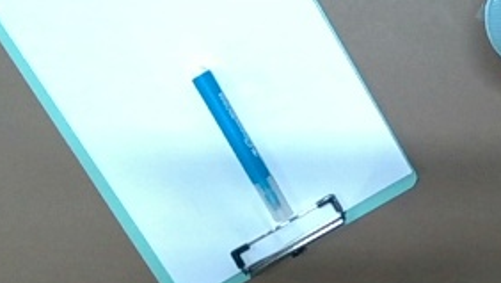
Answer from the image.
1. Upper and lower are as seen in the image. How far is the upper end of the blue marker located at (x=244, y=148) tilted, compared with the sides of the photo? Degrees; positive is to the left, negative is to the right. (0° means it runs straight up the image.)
31
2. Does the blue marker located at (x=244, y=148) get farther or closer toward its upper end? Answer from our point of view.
closer
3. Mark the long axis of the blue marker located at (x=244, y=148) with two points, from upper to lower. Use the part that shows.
(x=199, y=74) and (x=287, y=221)
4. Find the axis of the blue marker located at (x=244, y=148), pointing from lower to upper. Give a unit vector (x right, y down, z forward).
[-0.50, -0.85, -0.16]
